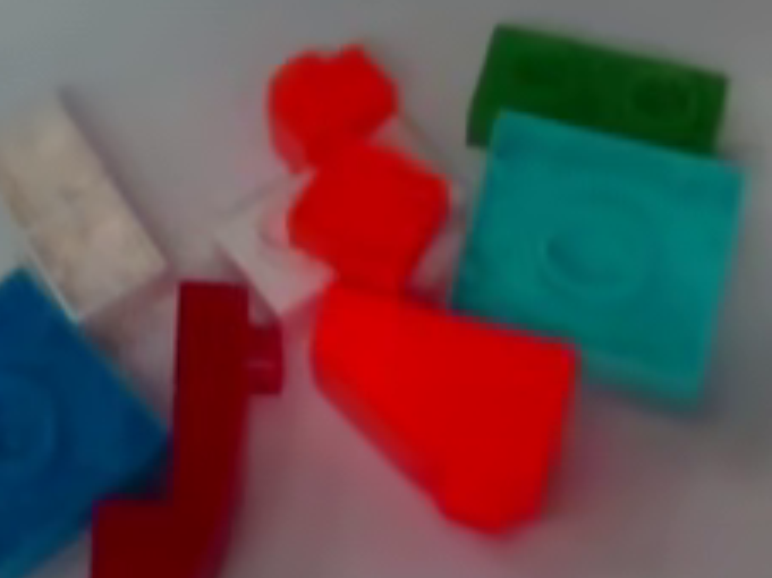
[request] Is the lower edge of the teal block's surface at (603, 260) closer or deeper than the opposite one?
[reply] Closer
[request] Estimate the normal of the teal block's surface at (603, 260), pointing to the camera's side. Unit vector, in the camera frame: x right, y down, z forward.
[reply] [-0.03, -0.35, -0.93]
